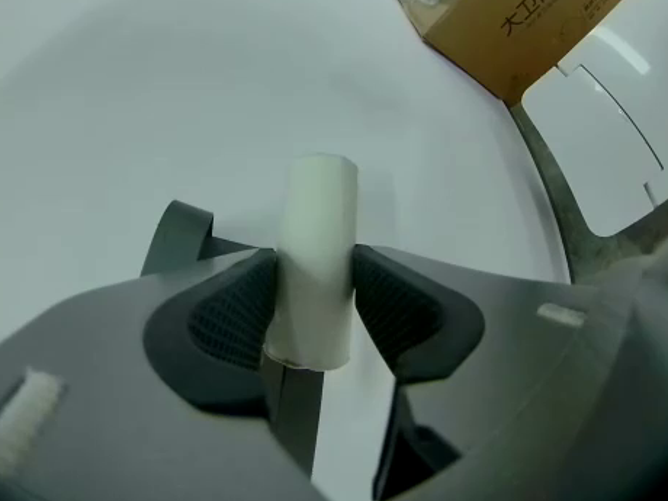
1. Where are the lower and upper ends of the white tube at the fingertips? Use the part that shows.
<305, 370> and <325, 154>
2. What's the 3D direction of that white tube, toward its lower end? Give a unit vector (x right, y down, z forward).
(-0.09, 0.98, 0.16)
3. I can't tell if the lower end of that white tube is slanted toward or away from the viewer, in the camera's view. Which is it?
away from the viewer
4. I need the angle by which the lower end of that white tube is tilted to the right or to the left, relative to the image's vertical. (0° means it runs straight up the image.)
to the left by 5 degrees
